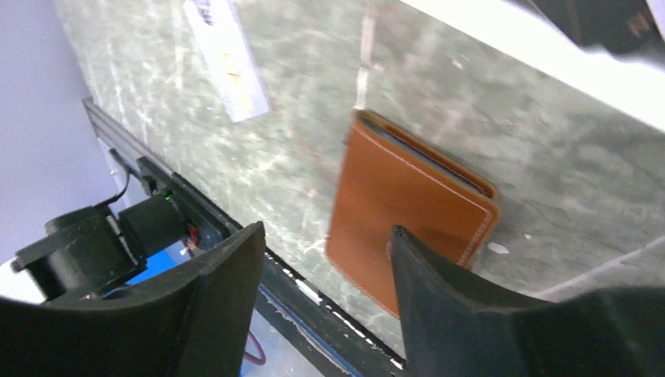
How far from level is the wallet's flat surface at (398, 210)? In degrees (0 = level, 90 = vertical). 1°
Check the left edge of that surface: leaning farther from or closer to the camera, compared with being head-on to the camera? farther
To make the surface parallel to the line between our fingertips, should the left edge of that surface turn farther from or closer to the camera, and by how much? turn it closer to the camera by 41°
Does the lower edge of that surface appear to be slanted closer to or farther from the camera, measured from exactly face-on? farther
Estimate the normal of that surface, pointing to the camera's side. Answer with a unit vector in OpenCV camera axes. x=-0.68, y=0.40, z=-0.62
